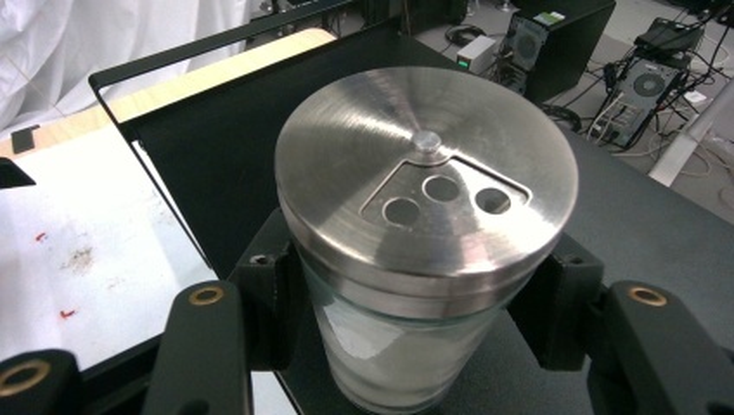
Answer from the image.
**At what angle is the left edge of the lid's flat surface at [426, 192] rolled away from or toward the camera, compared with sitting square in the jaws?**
Away from the camera by 1 degree.

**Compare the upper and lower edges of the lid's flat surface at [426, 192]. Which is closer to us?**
The lower edge.

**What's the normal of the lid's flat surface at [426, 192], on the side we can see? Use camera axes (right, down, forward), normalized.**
x=0.00, y=-0.60, z=-0.80

